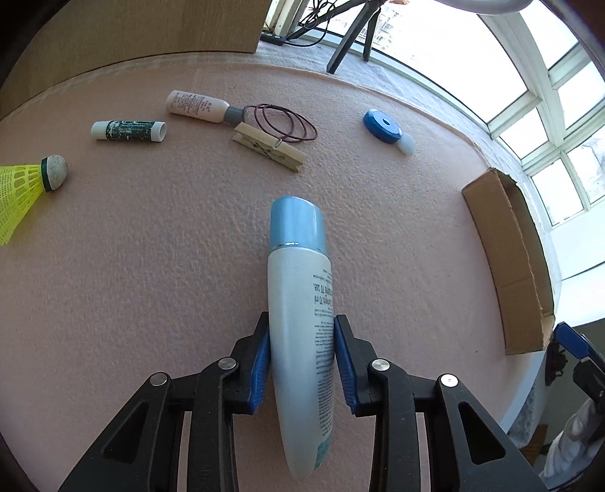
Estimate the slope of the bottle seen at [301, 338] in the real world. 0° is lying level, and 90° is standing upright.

4 degrees

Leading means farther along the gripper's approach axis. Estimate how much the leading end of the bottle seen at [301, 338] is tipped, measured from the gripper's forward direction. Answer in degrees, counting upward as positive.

60

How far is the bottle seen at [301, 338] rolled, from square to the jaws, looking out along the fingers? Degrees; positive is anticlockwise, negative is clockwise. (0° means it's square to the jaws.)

3

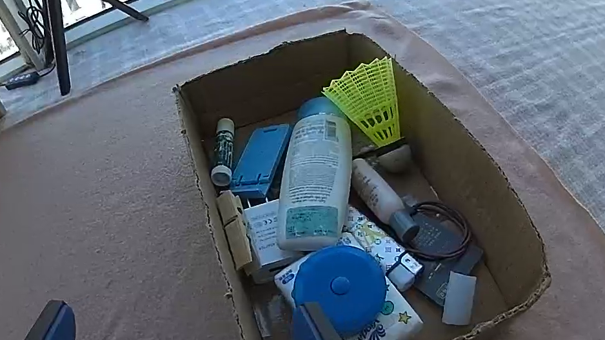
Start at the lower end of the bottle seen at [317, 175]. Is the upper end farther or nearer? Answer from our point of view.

Farther

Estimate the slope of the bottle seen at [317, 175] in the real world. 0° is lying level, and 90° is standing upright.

3 degrees

